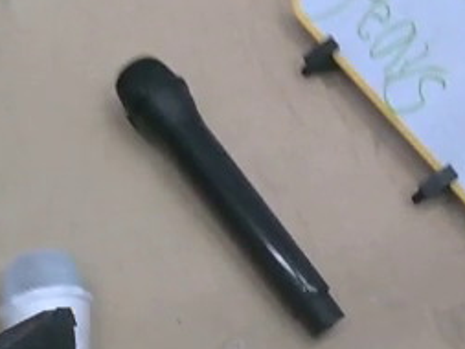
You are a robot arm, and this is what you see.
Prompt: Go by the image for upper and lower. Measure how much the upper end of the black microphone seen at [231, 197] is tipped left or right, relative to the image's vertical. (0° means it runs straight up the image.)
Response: left by 37°

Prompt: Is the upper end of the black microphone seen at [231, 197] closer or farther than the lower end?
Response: farther

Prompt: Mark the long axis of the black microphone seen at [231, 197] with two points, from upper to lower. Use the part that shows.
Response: [129, 63] and [330, 326]

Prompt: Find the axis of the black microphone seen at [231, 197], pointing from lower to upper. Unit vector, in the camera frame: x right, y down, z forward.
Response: (-0.58, -0.75, 0.32)

